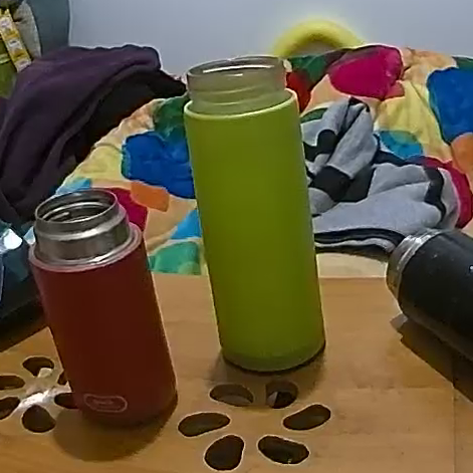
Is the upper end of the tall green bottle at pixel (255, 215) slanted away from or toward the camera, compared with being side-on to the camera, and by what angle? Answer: 25° toward.
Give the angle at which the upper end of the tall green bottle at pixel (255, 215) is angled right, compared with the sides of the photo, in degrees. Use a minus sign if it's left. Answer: -6
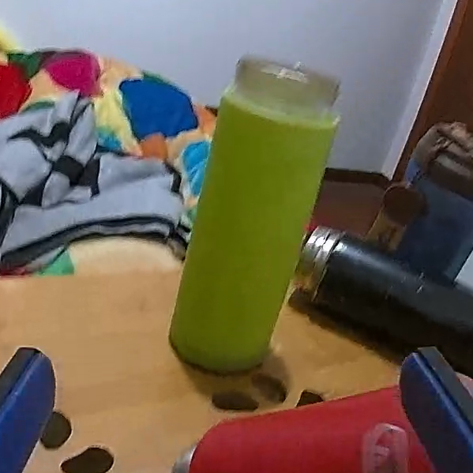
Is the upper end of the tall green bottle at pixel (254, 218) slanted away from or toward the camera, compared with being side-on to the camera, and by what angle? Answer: 27° toward.
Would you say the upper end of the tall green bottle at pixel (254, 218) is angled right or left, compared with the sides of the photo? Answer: Right.
